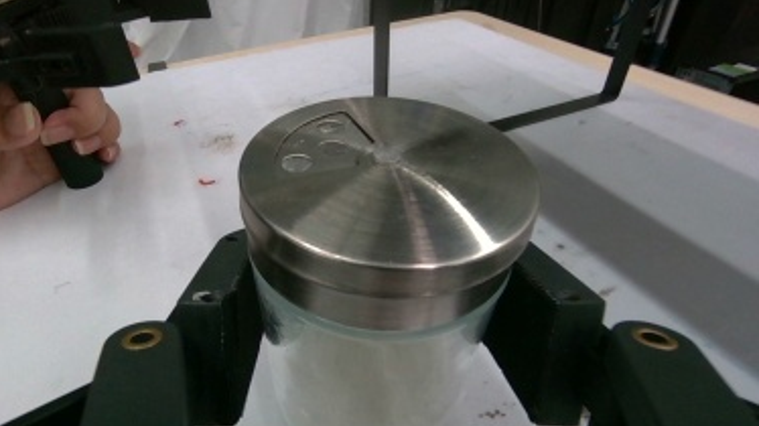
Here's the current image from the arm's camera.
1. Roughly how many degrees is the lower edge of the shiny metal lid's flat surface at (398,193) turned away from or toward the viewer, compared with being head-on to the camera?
toward the viewer by 51°
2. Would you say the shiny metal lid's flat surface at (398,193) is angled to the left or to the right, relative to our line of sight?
to the right
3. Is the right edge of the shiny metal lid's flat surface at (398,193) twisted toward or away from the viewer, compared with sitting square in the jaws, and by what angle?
away from the viewer by 2°
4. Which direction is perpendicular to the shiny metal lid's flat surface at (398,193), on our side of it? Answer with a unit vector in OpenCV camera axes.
[0.11, -0.75, -0.65]
